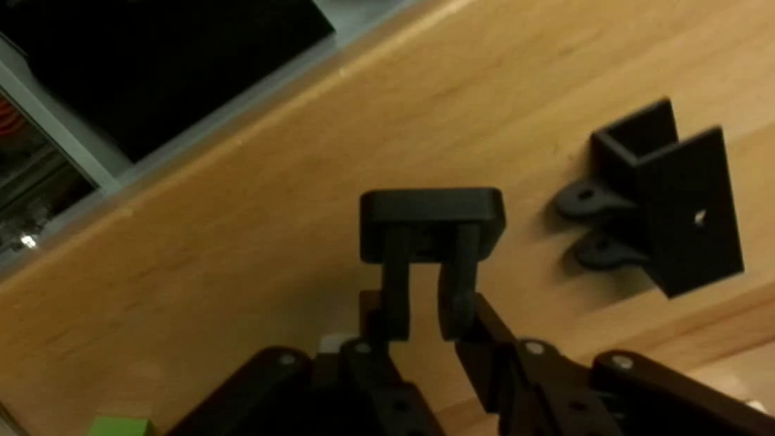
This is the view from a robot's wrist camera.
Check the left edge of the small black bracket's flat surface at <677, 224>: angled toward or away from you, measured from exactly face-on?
toward me
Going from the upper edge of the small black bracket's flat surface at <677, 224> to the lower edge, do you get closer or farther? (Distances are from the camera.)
farther
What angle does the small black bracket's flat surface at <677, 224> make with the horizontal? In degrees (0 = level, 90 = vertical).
3°
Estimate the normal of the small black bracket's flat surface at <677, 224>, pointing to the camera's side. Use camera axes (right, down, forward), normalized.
[0.14, 0.47, -0.87]
